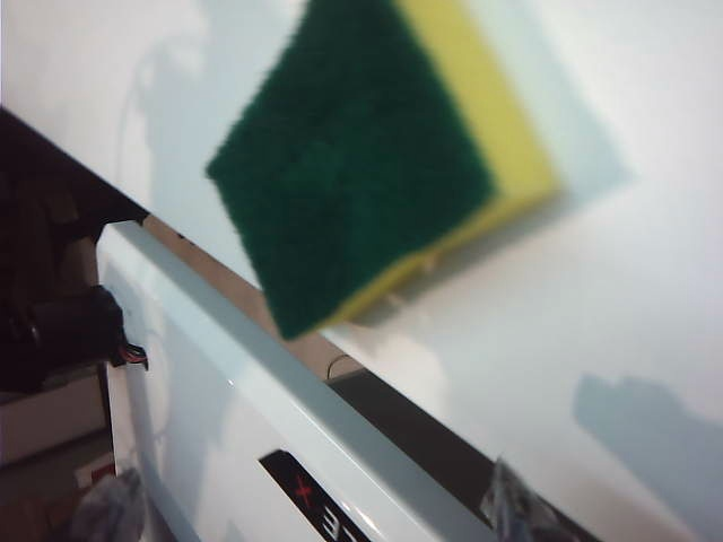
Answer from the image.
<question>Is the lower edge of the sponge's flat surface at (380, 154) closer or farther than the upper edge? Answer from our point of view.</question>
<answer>farther</answer>
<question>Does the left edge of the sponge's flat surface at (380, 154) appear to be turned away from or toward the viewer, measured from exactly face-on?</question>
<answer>away</answer>
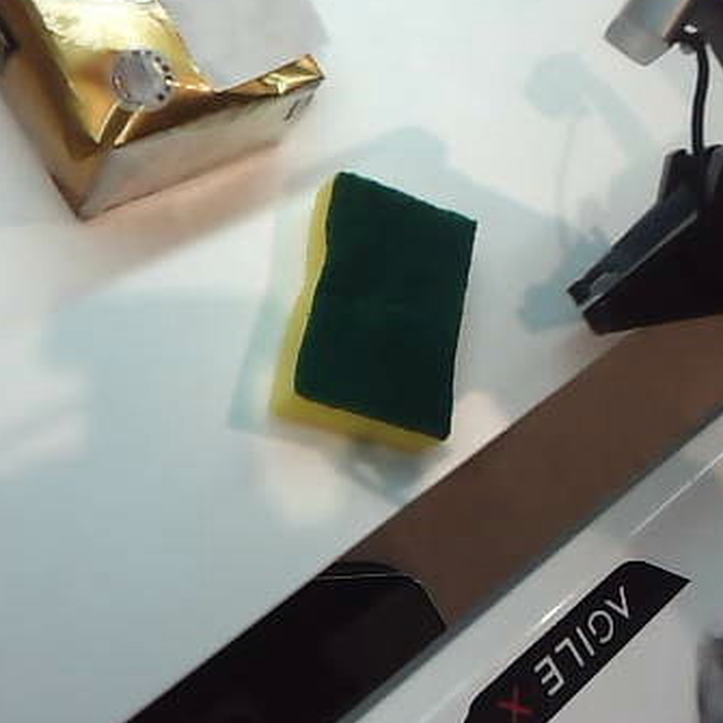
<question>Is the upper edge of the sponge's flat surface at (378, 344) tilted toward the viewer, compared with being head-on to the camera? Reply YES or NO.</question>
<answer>NO</answer>
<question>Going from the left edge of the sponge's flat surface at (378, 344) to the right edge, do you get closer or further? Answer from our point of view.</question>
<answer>further</answer>
